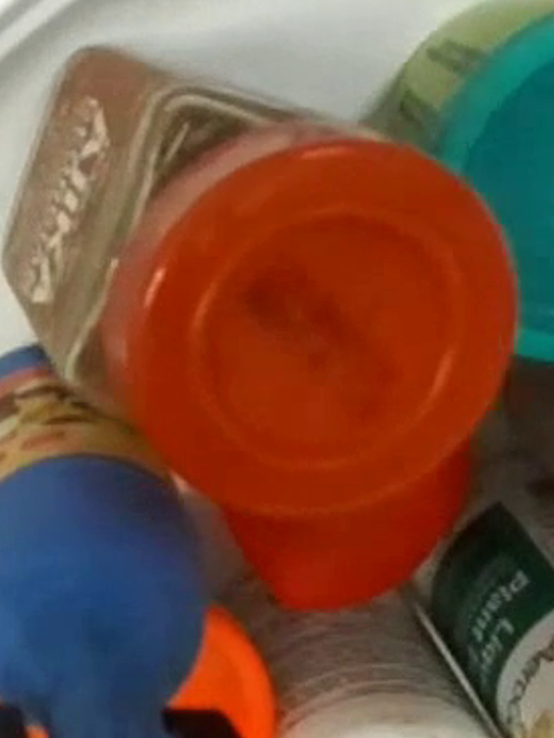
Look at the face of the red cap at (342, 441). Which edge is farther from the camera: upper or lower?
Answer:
lower
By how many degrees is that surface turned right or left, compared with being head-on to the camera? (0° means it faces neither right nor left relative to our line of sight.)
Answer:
right by 14°
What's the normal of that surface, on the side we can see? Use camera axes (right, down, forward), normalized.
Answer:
(0.20, 0.25, -0.95)
